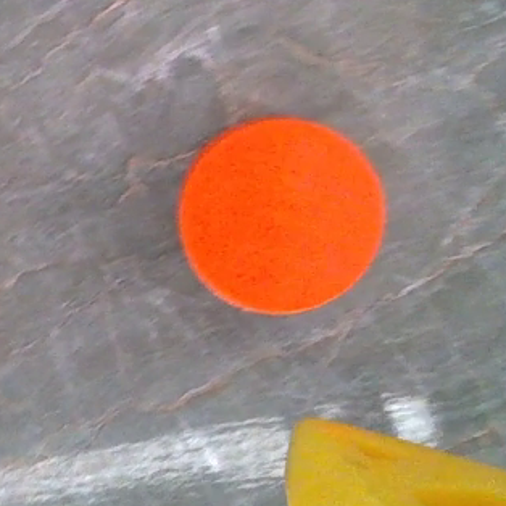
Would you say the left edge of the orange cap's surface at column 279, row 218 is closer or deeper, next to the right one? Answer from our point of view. Closer.
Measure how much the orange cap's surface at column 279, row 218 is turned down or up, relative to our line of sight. Down by 9 degrees.
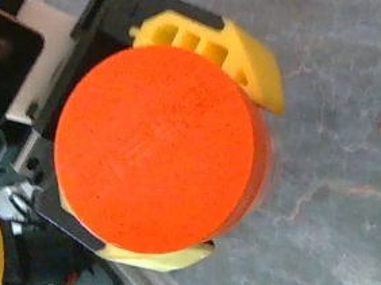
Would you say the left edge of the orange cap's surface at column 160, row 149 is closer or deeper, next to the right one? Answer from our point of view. Deeper.
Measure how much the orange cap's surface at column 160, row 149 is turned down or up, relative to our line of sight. Up by 2 degrees.
